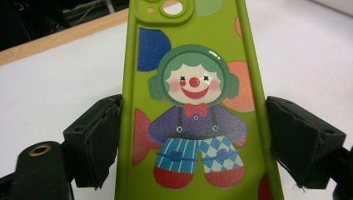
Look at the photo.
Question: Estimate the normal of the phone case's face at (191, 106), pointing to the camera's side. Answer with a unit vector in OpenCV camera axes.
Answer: (0.03, -0.31, -0.95)

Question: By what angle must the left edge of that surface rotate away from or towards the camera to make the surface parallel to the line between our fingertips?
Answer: turn it 2° away from the camera

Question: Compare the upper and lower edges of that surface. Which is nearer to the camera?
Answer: lower

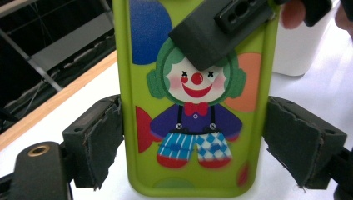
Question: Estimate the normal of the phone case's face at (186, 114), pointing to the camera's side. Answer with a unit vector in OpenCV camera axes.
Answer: (-0.05, 0.28, -0.96)

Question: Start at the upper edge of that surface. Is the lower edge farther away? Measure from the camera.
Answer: yes

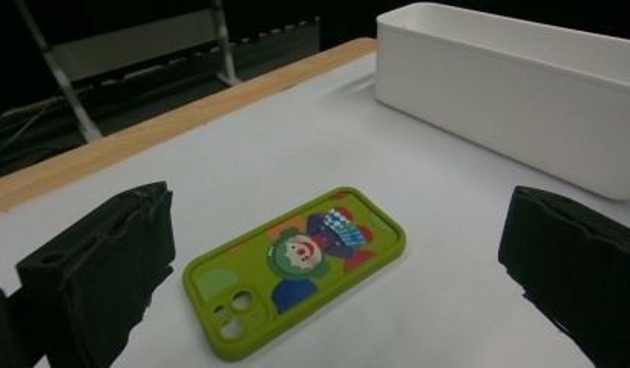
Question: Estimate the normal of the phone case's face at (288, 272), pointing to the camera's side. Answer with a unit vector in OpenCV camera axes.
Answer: (-0.01, -0.74, -0.67)

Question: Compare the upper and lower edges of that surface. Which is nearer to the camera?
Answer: lower

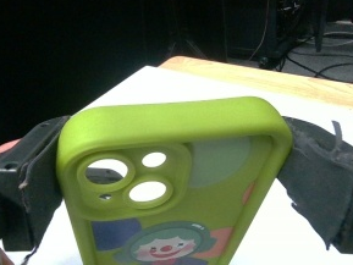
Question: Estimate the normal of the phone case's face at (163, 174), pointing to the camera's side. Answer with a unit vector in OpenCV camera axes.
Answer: (0.24, 0.63, -0.74)

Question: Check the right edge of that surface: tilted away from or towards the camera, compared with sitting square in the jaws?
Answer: away

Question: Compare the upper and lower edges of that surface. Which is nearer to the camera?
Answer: upper

